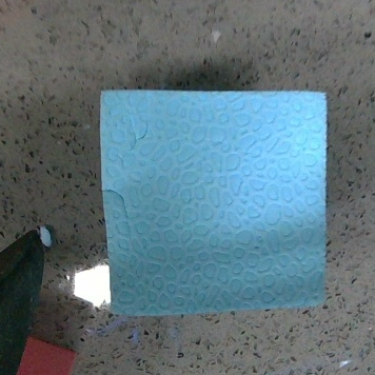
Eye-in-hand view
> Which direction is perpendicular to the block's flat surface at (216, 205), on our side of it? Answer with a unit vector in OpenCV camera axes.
x=0.10, y=0.06, z=-0.99
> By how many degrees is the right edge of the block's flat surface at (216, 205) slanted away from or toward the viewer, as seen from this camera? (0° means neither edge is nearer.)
10 degrees away
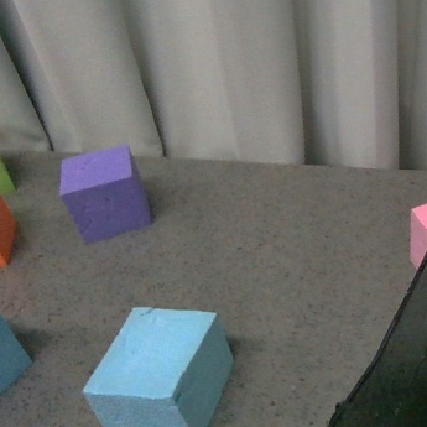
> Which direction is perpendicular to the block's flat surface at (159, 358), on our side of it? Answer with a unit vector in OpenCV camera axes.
x=-0.20, y=-0.77, z=-0.61
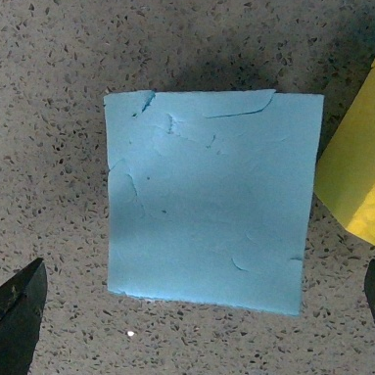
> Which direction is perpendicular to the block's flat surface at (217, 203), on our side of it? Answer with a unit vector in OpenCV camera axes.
x=-0.15, y=0.17, z=-0.97
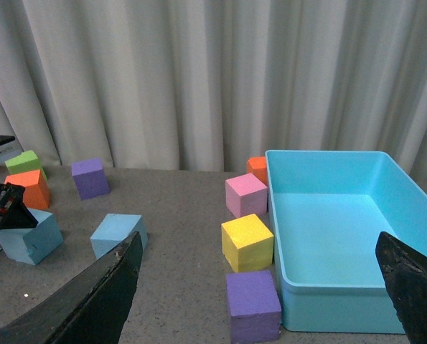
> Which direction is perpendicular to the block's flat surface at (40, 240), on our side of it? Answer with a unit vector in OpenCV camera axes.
x=0.94, y=0.16, z=-0.31
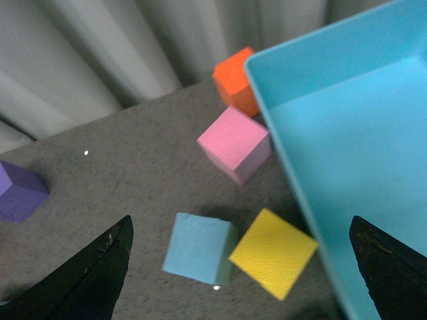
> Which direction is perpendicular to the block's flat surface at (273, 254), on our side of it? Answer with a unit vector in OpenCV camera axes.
x=-0.25, y=-0.41, z=-0.88
